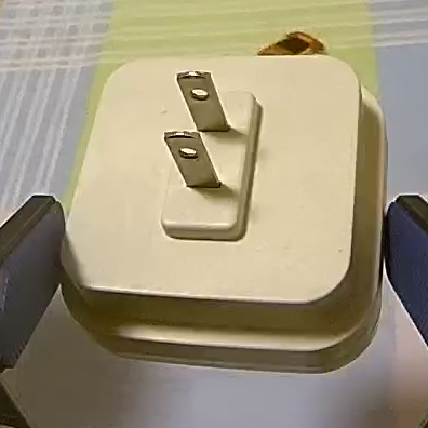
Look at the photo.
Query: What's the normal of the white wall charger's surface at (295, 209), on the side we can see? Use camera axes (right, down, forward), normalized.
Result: (-0.19, -0.46, -0.87)
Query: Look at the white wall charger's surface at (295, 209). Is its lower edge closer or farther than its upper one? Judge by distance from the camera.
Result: Closer
